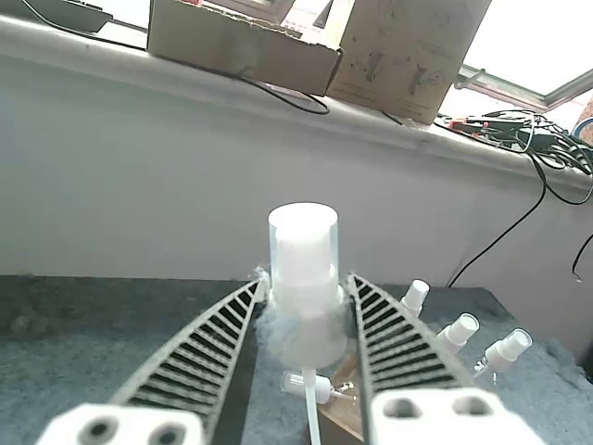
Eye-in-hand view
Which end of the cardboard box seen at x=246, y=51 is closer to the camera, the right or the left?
left
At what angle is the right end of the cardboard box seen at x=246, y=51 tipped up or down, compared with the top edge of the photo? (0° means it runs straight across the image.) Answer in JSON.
{"direction": "down", "degrees": 16}
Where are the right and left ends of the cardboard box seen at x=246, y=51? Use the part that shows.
x=335, y=77 and x=149, y=23
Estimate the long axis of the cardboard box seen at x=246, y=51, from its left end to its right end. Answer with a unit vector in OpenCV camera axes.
x=0.91, y=0.11, z=0.40
